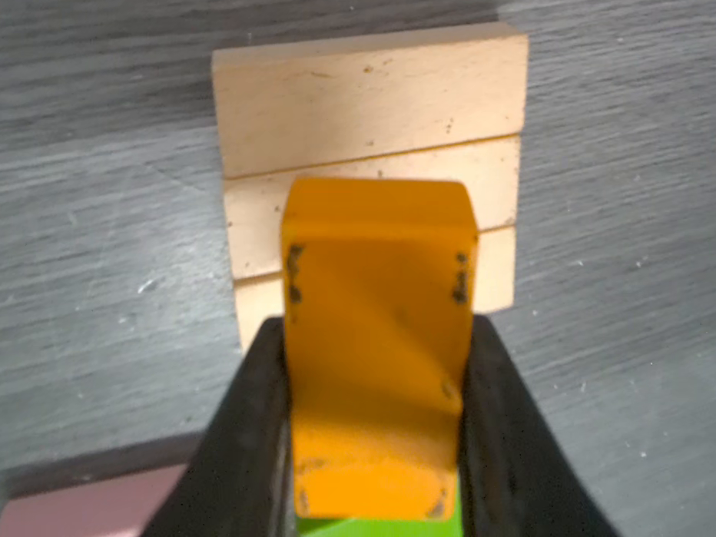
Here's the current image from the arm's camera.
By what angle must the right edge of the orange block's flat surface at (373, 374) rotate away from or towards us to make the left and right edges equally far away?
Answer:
Turn it away from us by 3 deg
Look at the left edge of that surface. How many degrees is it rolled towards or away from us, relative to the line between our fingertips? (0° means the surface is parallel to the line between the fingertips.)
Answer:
Away by 3 deg
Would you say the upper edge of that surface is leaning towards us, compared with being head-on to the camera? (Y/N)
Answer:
Y
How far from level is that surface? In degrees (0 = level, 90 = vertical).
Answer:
18 deg
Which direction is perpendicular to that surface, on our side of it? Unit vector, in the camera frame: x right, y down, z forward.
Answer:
(-0.06, 0.58, -0.81)
